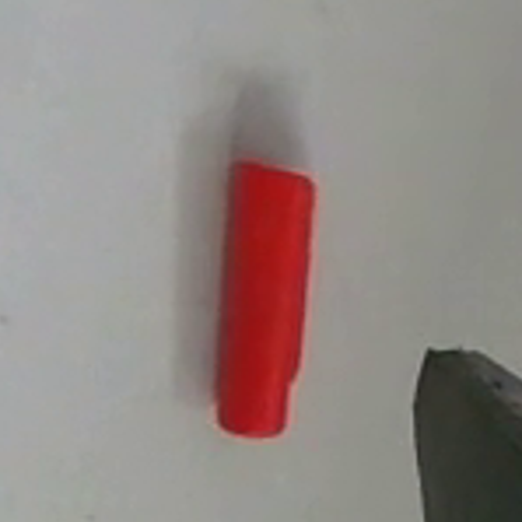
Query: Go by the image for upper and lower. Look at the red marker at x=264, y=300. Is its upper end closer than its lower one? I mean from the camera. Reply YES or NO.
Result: YES
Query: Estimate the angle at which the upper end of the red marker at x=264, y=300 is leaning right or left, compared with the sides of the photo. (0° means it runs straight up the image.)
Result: 5° right
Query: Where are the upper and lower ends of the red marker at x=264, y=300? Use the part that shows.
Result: x=275, y=164 and x=252, y=437
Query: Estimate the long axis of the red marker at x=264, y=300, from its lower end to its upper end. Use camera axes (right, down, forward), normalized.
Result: [0.08, -0.97, -0.24]
